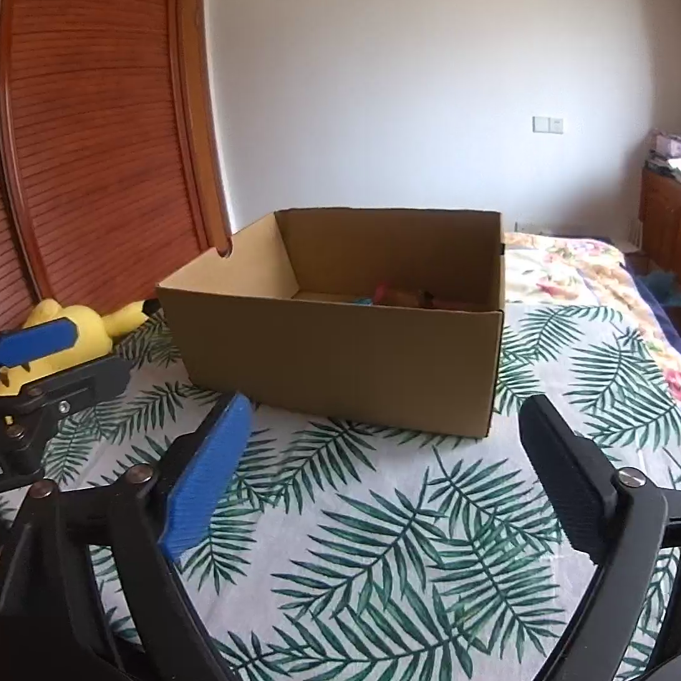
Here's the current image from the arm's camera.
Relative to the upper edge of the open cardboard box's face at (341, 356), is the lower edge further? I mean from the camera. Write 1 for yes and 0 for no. 1
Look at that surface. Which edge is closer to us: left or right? Right.
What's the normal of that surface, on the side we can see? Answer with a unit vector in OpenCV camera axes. (-0.35, 0.60, -0.72)
